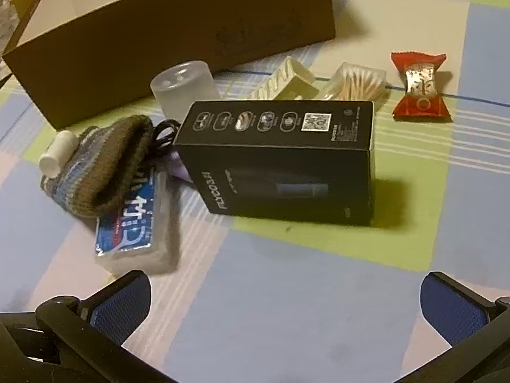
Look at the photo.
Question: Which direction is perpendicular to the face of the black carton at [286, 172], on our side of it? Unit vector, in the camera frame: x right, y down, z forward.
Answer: [-0.25, 0.77, -0.58]

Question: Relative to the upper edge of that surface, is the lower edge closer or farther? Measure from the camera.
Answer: Farther

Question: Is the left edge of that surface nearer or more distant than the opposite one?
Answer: More distant

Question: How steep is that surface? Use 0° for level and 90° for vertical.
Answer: 84°

